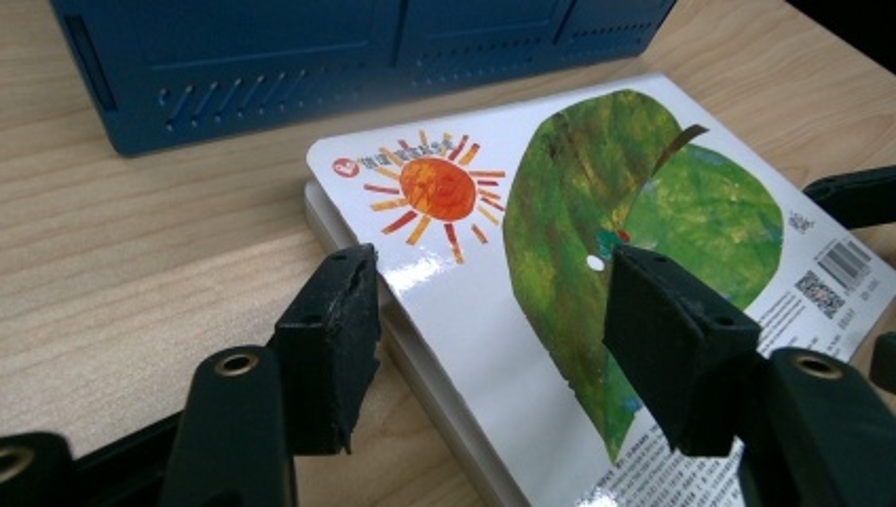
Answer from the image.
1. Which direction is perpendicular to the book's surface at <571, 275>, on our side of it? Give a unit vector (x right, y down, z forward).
[0.24, -0.55, -0.80]
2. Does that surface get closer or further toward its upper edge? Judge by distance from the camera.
further
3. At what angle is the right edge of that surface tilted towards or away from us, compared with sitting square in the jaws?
14° away
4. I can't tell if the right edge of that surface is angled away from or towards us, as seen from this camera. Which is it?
away
